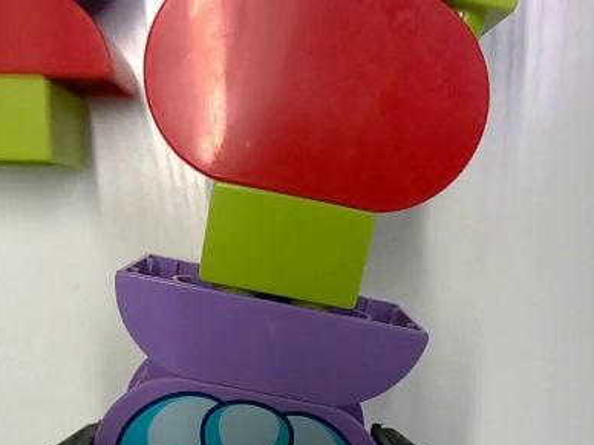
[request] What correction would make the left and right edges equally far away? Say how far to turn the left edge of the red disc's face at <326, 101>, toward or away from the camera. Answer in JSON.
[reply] {"turn": "away", "degrees": 6}
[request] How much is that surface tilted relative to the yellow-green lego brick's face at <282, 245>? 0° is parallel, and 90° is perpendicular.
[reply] 2°
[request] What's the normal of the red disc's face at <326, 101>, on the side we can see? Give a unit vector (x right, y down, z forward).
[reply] x=0.06, y=0.08, z=-0.99
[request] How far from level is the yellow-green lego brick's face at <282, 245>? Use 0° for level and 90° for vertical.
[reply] 4°
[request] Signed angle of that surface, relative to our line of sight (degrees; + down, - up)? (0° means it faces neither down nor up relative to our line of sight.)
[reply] 8
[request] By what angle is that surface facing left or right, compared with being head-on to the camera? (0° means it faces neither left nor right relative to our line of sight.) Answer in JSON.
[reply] {"direction": "right", "degrees": 1}
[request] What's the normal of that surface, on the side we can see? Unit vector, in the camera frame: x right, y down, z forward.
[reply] x=0.03, y=0.10, z=-0.99
